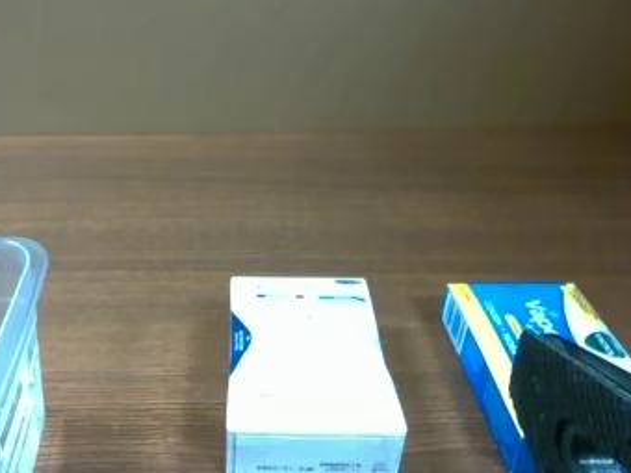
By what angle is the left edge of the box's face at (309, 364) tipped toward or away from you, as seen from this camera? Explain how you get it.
Normal (right, down, forward): (0.07, -0.82, -0.57)
Result: 6° toward.
